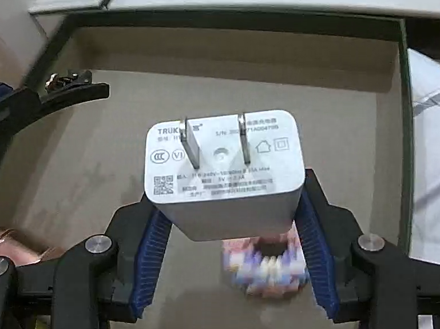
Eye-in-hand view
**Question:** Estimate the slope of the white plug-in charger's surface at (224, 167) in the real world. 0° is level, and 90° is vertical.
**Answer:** 7°.

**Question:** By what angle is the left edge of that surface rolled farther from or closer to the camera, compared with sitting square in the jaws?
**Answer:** Farther by 6°.

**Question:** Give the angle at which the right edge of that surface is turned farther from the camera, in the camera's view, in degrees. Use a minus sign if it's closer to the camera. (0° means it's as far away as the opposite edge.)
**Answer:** -7

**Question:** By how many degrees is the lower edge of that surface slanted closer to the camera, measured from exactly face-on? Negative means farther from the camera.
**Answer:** 19

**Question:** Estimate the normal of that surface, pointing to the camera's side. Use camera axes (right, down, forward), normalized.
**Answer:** (-0.13, -0.32, -0.94)

